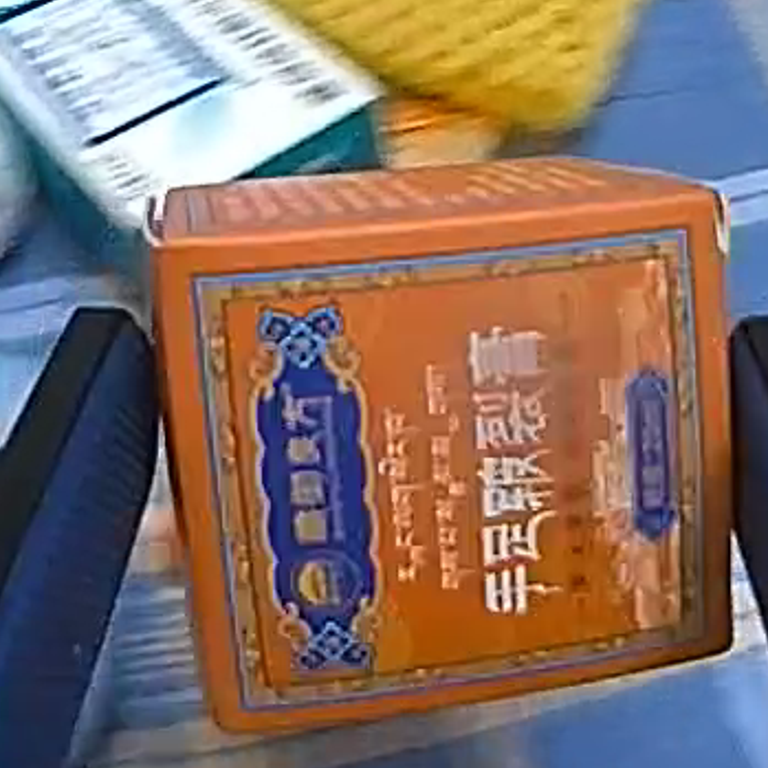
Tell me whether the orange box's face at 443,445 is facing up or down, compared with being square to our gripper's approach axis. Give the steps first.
Normal (right, down, forward): [0.13, 0.19, -0.97]
Fingers: [0.03, -0.53, 0.85]
Result: Up
